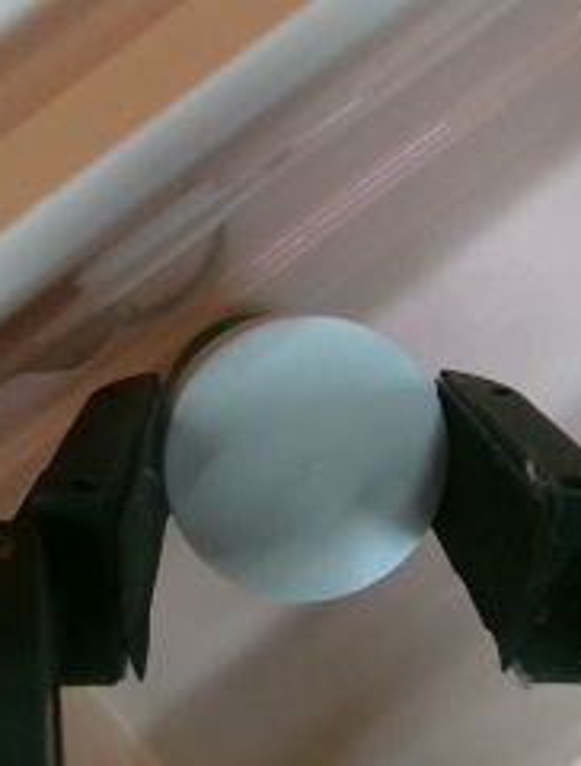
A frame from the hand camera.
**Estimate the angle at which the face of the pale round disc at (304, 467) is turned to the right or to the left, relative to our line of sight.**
11° right.

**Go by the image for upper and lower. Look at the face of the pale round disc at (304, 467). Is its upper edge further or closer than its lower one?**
Closer.

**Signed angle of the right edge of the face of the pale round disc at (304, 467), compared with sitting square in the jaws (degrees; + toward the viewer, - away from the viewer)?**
-5

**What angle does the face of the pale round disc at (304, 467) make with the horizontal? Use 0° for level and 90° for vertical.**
1°.

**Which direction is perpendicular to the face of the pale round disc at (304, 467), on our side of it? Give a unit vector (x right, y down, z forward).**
[0.17, 0.10, -0.98]

